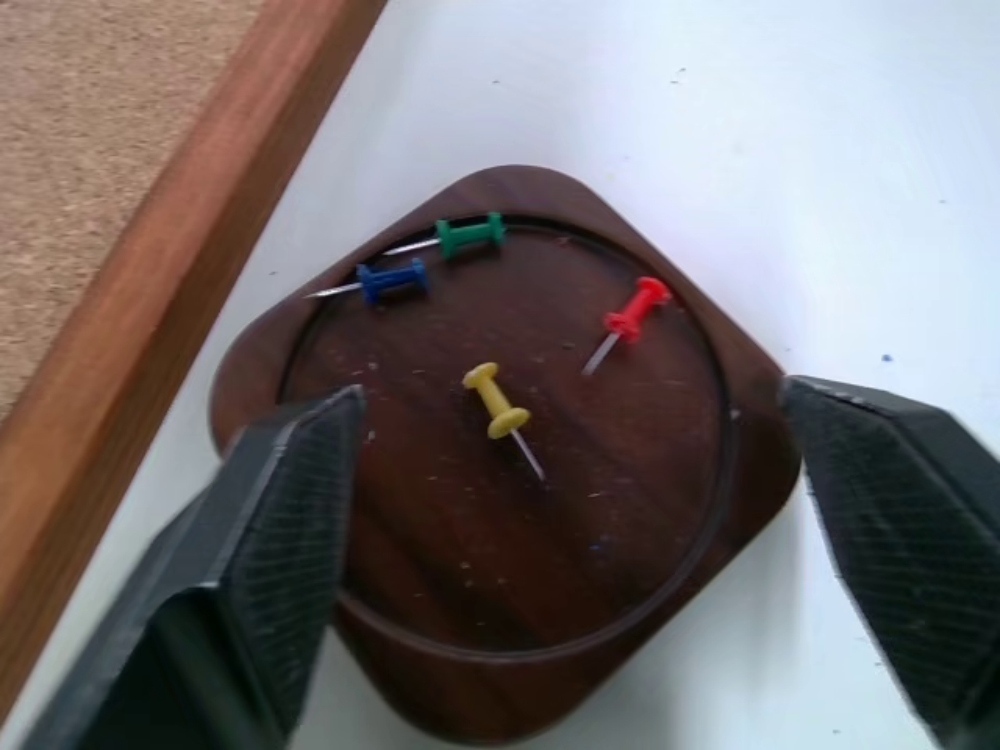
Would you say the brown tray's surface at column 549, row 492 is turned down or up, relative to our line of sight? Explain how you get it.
Normal (right, down, forward): (-0.01, -0.37, -0.93)
Result: up

